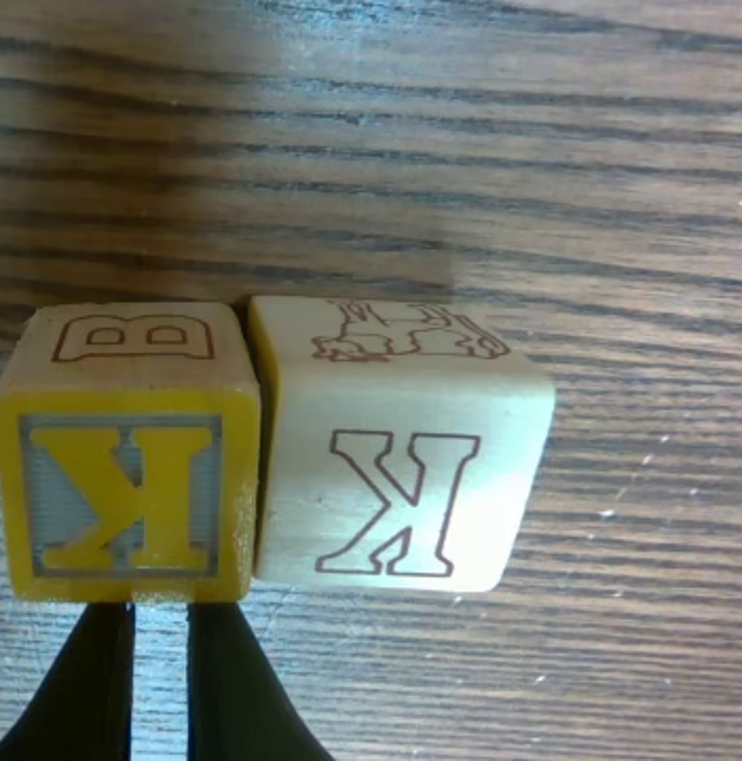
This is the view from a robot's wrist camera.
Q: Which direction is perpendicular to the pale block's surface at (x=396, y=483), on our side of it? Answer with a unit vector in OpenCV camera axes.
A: x=0.25, y=0.37, z=-0.89
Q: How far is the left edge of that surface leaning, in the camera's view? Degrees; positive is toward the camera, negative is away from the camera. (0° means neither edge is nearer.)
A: 18
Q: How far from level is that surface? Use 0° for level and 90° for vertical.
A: 1°
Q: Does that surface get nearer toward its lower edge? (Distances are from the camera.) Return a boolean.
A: False
